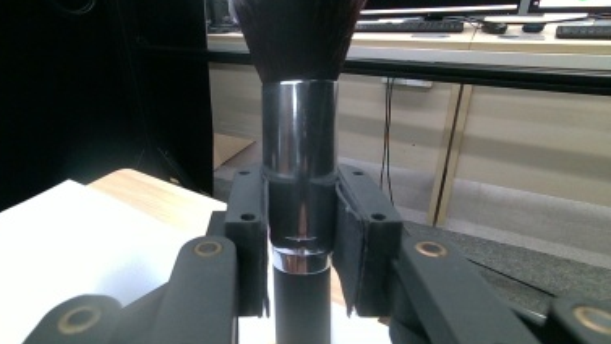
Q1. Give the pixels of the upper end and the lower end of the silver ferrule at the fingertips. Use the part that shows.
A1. (295, 81) and (301, 273)

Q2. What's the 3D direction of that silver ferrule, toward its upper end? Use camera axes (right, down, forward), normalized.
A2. (-0.03, -0.99, -0.14)

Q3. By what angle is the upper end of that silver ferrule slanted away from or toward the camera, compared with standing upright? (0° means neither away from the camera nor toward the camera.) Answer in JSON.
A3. {"direction": "away", "degrees": 22}

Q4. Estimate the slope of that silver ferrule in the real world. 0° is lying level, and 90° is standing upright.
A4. 68°

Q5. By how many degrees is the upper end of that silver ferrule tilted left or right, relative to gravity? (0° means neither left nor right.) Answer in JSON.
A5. {"direction": "right", "degrees": 3}

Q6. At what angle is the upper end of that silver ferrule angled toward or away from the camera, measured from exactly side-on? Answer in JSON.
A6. {"direction": "toward", "degrees": 10}

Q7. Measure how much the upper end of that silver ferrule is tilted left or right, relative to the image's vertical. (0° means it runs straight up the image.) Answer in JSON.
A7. {"direction": "left", "degrees": 2}

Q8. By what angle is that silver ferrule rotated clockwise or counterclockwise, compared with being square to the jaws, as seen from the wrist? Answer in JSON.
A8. {"direction": "counterclockwise", "degrees": 3}

